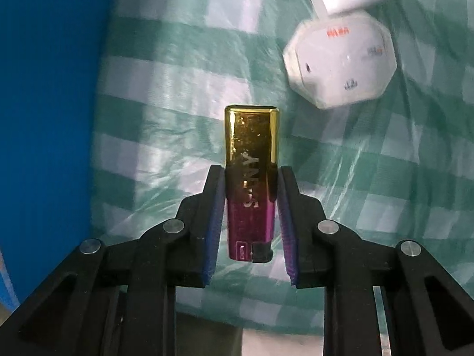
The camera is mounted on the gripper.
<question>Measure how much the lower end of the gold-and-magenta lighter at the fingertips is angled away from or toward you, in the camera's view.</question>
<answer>24° away</answer>
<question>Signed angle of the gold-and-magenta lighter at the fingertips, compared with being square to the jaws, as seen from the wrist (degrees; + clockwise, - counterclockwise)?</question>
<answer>0</answer>
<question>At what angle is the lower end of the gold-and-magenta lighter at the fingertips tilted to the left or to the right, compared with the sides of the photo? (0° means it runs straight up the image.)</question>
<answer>0°</answer>
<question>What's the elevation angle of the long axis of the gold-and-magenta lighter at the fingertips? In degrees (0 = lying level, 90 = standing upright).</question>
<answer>1°</answer>
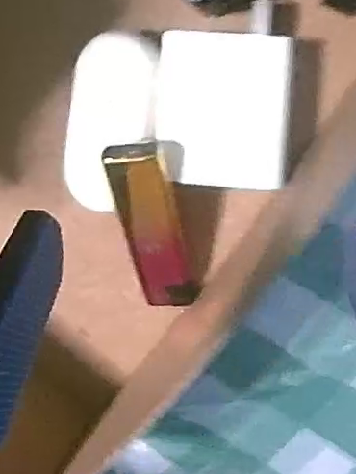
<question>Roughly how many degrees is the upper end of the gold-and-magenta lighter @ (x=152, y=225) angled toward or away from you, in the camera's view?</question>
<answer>37° toward</answer>
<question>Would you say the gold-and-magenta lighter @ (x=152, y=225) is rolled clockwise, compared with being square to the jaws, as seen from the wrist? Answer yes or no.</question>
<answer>no</answer>
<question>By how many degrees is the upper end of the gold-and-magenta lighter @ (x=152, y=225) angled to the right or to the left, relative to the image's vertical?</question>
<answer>16° left</answer>
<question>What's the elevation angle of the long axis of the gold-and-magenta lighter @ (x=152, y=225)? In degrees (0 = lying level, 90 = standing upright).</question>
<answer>26°</answer>
